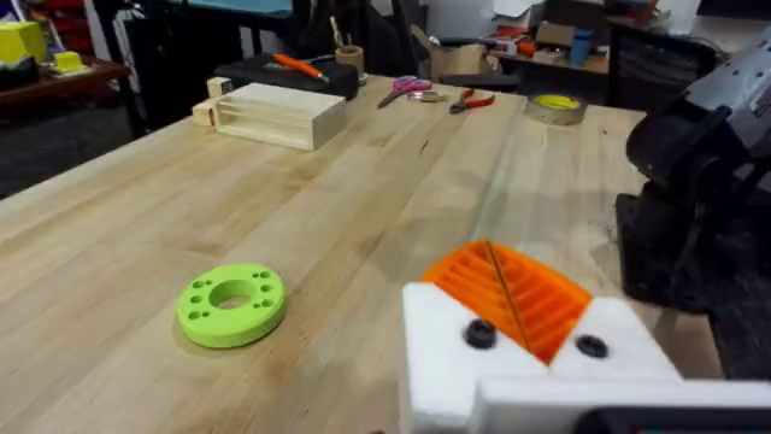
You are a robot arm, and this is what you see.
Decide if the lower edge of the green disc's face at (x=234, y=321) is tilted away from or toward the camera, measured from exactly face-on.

Toward the camera.

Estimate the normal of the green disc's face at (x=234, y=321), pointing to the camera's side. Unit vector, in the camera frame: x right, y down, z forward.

[0.03, -0.84, -0.55]

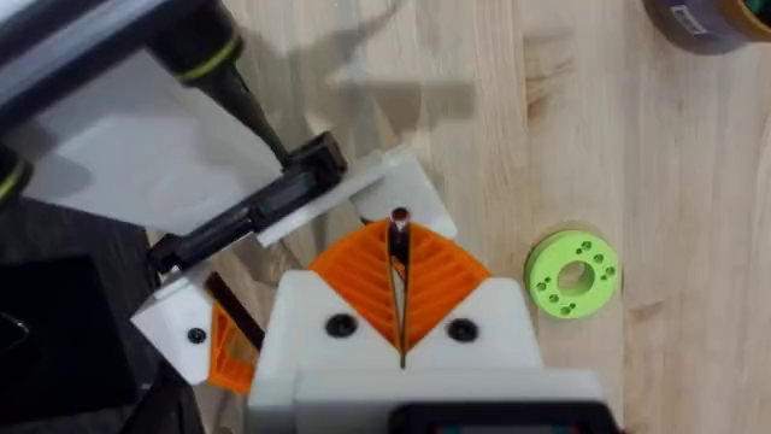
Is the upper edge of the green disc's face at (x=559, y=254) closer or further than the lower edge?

Closer.

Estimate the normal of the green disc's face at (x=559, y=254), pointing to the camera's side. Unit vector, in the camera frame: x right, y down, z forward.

[0.06, 0.26, -0.96]

